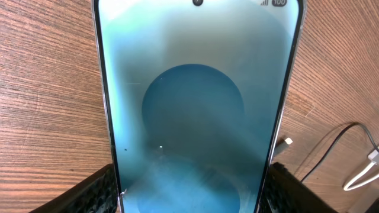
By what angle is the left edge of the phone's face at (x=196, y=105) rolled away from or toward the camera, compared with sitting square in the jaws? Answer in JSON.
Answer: {"direction": "toward", "degrees": 1}
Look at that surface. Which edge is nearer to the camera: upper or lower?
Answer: The upper edge.
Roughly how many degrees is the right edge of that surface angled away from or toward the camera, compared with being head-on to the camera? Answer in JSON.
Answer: {"direction": "away", "degrees": 3}
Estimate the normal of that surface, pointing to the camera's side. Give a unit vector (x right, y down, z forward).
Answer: [0.01, 0.35, -0.94]
